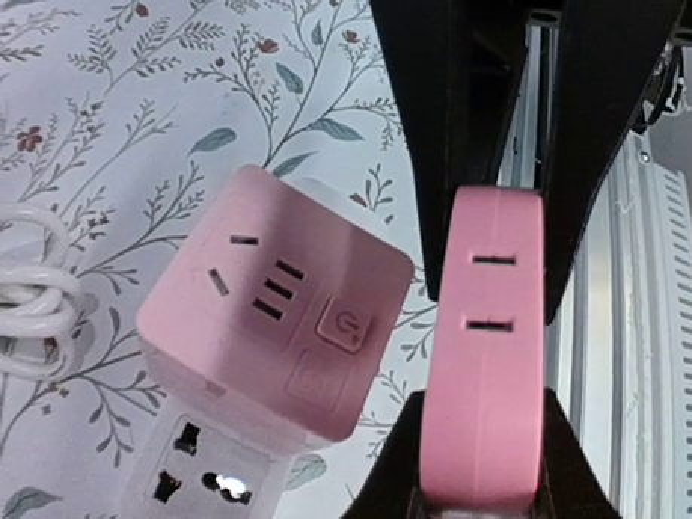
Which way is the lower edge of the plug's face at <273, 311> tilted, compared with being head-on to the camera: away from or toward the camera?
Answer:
toward
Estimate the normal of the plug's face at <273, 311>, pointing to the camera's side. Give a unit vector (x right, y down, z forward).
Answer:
[0.27, -0.40, -0.88]
